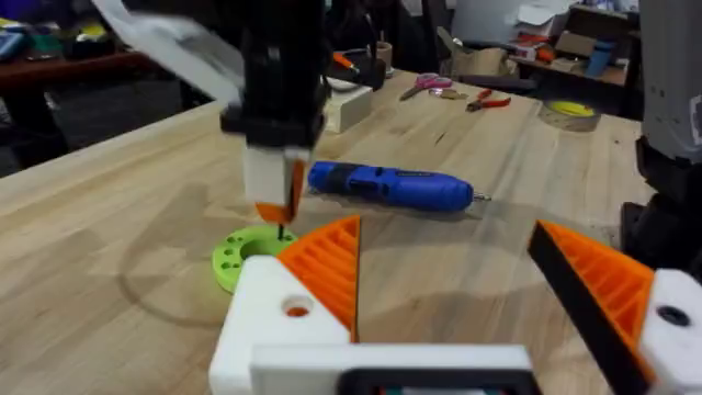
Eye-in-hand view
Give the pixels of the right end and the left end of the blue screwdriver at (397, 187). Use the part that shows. (490, 201) and (308, 173)
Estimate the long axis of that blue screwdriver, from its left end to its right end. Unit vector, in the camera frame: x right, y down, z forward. (0.97, 0.16, -0.20)
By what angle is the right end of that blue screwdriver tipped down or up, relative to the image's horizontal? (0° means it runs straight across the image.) 9 degrees down
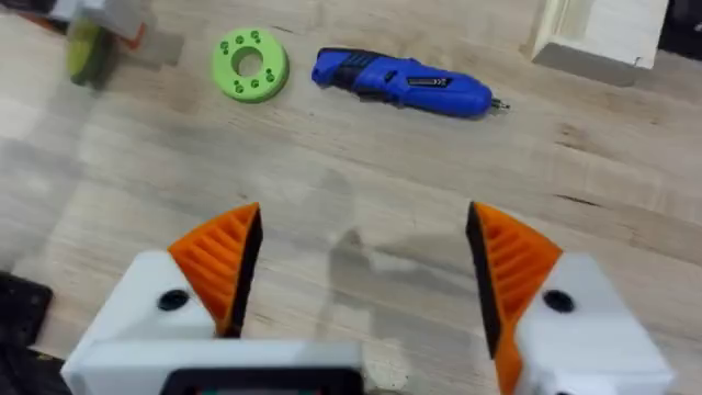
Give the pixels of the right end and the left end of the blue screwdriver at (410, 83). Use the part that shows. (509, 106) and (314, 61)
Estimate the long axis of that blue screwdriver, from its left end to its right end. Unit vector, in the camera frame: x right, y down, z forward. (0.96, 0.26, -0.12)
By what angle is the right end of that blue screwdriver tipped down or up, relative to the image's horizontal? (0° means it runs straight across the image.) 13 degrees down
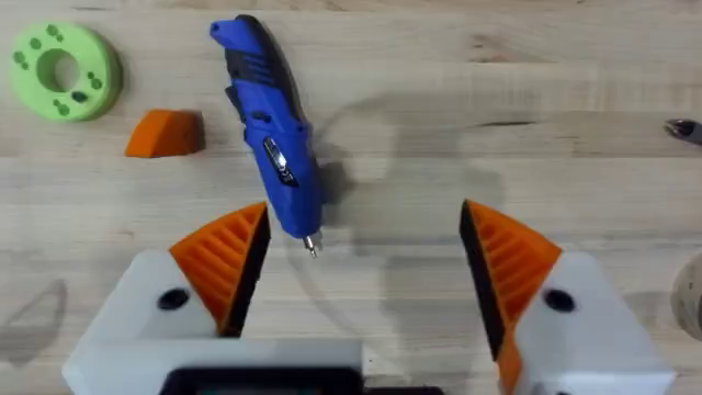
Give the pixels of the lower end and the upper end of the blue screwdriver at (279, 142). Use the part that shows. (317, 256) and (238, 15)
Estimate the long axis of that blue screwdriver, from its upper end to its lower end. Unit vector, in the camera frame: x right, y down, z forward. (0.30, 0.95, 0.09)
